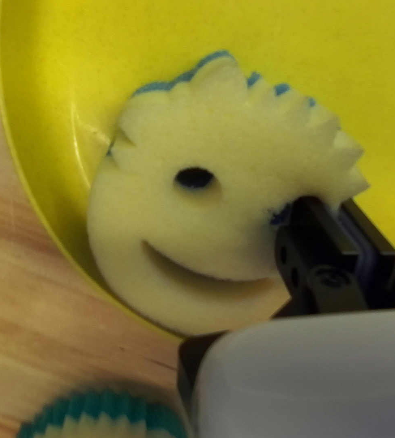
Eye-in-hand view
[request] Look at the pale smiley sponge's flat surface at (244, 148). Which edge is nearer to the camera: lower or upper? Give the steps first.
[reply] Normal (right, down, forward): (-0.07, 0.53, -0.85)
Result: The upper edge
